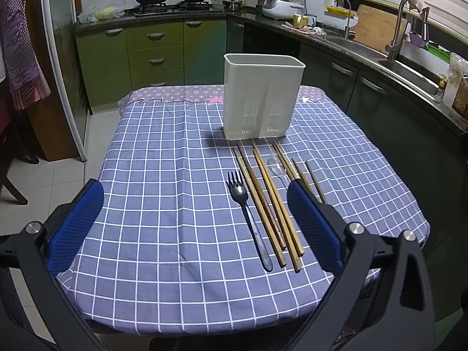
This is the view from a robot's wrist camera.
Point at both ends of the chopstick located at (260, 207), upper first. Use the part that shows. (233, 147) and (284, 266)
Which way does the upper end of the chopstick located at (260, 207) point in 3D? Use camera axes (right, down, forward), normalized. (-0.29, -0.73, 0.62)
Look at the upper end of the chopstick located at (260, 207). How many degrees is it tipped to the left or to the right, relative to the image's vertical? Left by 23°.
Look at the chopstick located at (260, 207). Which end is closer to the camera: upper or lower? Lower.
